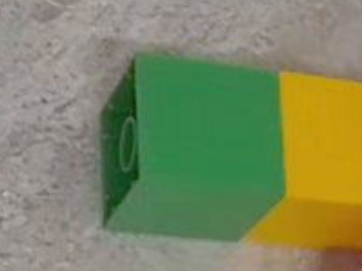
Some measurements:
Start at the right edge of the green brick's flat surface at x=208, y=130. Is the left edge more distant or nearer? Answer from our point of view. Nearer
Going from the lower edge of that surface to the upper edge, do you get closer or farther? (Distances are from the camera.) Farther
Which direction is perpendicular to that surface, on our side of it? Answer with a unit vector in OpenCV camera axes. [0.31, -0.40, -0.86]
